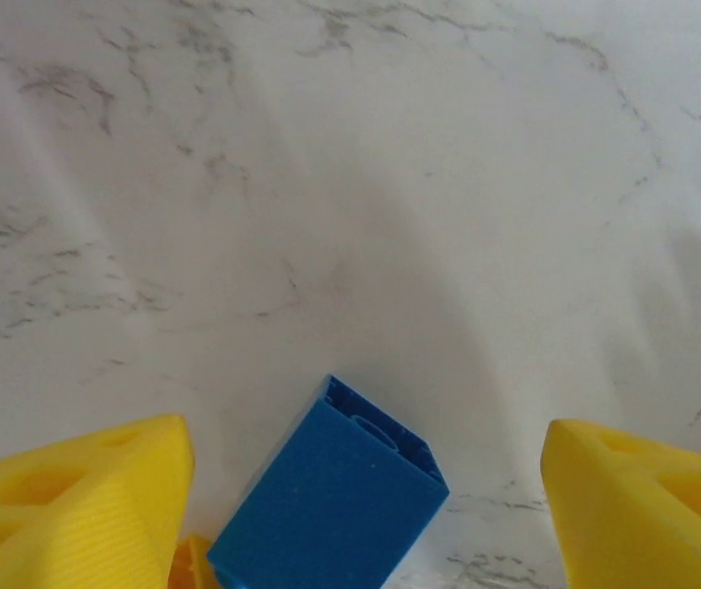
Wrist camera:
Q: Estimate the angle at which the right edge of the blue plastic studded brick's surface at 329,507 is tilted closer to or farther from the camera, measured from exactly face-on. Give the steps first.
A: Normal (right, down, forward): x=-0.03, y=-0.01, z=-1.00
Result: closer by 4 degrees
